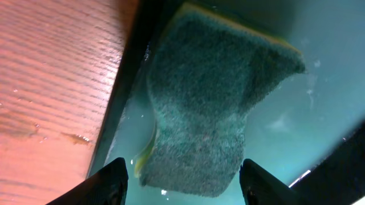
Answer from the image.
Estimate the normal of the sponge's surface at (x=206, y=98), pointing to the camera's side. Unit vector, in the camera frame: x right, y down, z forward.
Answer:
(0.04, 0.45, -0.89)
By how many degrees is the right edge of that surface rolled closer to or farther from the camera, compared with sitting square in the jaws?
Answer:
3 deg farther from the camera
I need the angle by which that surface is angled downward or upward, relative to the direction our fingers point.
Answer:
1 deg downward
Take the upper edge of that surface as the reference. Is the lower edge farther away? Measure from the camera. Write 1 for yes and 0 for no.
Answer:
1
